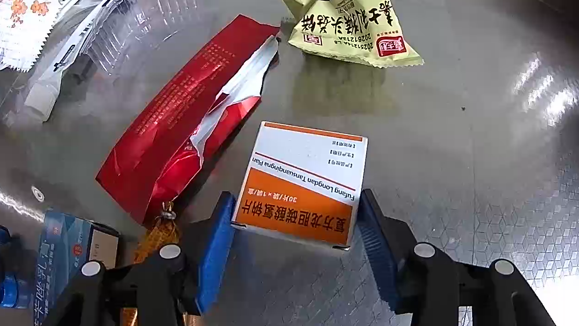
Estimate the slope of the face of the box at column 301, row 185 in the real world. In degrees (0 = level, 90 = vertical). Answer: 2°
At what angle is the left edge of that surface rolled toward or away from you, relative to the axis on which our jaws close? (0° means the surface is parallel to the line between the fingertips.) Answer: Away from me by 3°
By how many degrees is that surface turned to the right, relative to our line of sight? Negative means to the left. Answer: -2
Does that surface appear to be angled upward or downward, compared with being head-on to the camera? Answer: Upward
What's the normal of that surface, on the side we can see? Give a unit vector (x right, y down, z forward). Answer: x=-0.08, y=-0.40, z=-0.91
